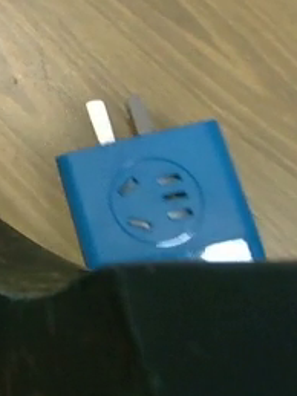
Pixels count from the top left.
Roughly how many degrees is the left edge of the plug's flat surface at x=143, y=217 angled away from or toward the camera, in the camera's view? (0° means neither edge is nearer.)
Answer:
toward the camera by 5°
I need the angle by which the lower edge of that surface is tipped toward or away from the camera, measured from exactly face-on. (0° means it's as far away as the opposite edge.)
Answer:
0°
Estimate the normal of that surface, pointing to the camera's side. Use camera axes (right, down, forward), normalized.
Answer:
(0.10, -0.02, -1.00)
